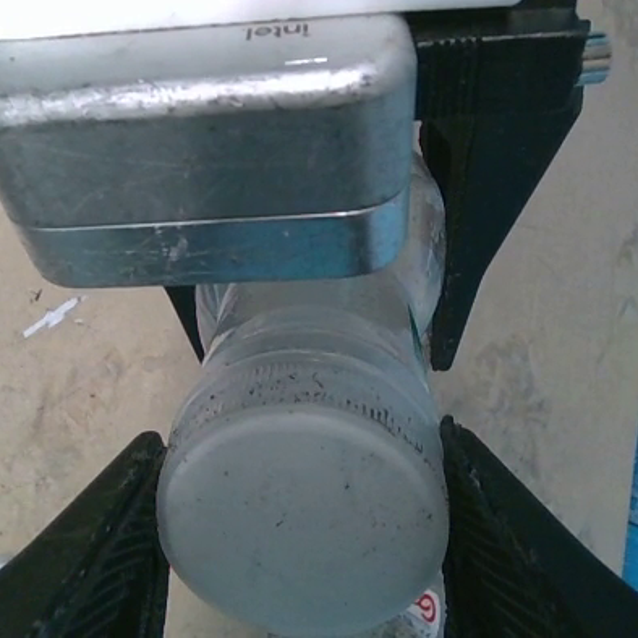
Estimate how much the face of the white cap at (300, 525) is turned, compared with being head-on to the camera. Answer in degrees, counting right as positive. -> -5
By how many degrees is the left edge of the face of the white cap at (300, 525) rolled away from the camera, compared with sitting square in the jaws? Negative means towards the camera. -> 3
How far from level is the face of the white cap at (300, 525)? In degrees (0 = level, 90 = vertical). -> 42 degrees.
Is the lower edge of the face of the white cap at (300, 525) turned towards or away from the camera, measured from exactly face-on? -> Away.
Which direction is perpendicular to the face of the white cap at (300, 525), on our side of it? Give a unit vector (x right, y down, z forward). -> (-0.04, 0.43, -0.90)
